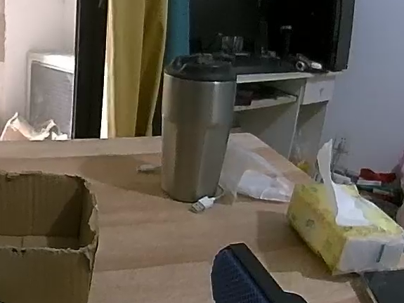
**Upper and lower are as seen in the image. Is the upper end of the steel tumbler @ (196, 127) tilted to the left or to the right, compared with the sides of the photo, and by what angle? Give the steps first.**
Ends: upper (201, 52); lower (188, 203)
Result: right by 5 deg

